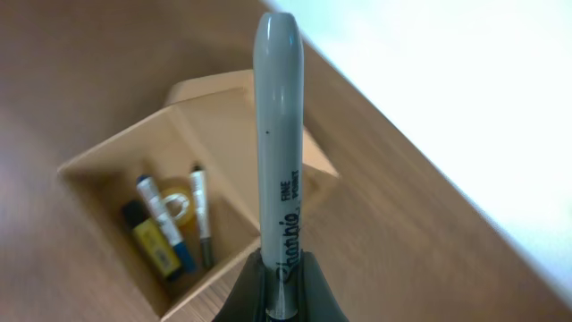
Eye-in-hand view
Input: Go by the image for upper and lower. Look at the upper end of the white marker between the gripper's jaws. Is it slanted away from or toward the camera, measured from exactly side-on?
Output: Toward.
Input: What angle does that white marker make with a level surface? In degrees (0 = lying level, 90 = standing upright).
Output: 30°.
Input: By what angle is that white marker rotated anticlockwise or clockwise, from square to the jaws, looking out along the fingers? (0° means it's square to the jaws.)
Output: 0°.
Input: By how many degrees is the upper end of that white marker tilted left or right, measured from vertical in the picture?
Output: 0°.
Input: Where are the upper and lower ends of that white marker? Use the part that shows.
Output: (281, 13) and (280, 320)
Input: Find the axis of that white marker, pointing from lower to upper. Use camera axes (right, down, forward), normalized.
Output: [0.01, -0.96, -0.29]
